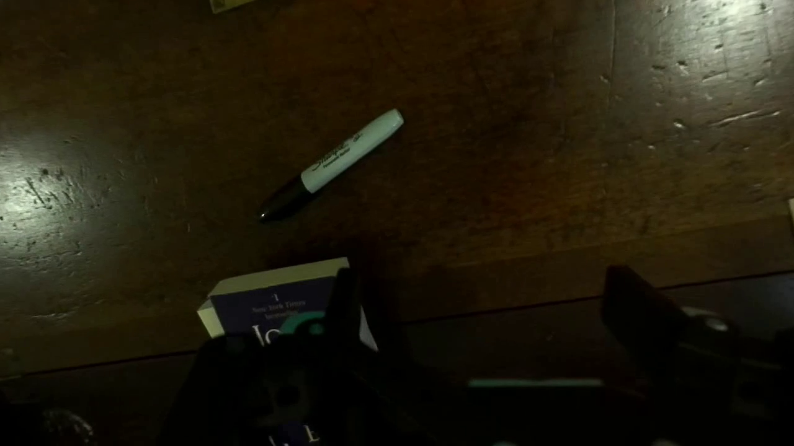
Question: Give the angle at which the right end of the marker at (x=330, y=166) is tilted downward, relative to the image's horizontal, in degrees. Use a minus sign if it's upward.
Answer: -37

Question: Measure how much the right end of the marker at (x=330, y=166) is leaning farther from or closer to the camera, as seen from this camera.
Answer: closer to the camera by 22 degrees

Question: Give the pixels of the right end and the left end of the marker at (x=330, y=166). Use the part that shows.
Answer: (x=399, y=113) and (x=259, y=220)

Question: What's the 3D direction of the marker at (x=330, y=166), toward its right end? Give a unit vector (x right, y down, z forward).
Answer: (0.79, -0.53, -0.32)

